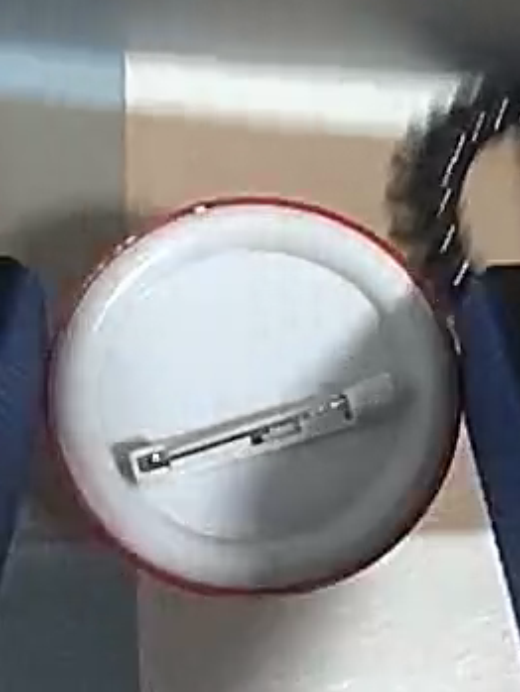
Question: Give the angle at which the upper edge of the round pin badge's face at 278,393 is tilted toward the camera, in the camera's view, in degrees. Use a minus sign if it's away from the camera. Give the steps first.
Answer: Normal (right, down, forward): x=0.01, y=-0.16, z=-0.99
Result: -7

